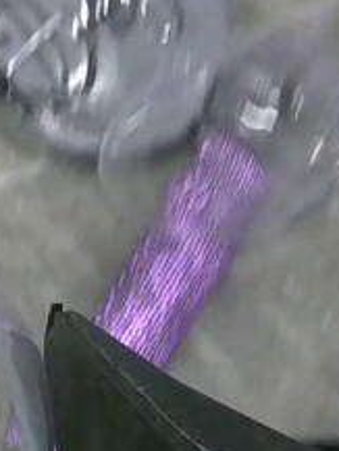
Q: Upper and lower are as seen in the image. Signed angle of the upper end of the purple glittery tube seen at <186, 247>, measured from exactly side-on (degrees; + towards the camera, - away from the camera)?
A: -21
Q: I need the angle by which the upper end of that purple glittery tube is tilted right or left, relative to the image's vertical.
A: right by 29°
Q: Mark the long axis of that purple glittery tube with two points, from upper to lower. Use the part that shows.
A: <245, 141> and <129, 349>
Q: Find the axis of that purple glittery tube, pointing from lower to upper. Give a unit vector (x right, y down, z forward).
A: [0.44, -0.82, 0.36]
